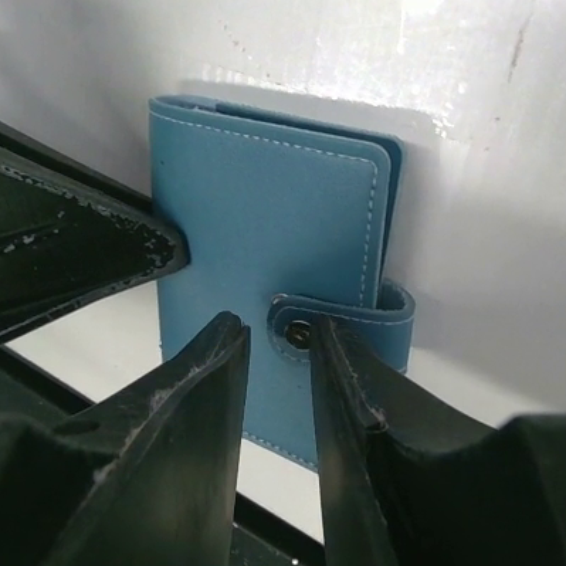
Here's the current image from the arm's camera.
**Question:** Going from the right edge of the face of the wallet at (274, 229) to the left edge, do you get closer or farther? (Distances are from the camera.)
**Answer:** Farther.

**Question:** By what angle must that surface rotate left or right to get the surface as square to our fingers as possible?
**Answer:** Turn it right by 33°.

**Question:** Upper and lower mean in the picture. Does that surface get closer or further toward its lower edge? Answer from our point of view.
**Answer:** Further.

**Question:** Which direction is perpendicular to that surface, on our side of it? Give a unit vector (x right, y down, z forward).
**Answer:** x=-0.52, y=0.41, z=-0.75

